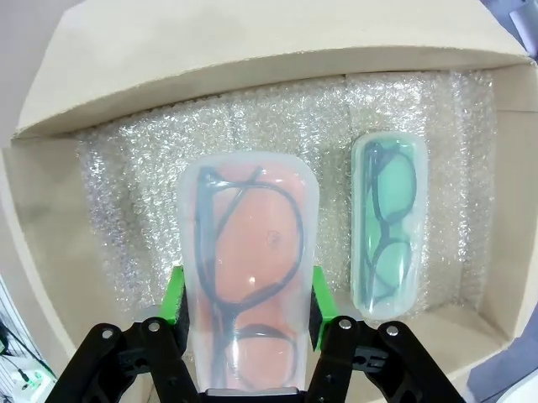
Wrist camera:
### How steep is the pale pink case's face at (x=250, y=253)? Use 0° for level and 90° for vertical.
10 degrees

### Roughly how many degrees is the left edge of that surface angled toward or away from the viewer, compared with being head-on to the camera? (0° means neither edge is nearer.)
toward by 1 degree

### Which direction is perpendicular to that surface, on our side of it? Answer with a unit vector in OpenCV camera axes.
(0.08, 0.07, -0.99)

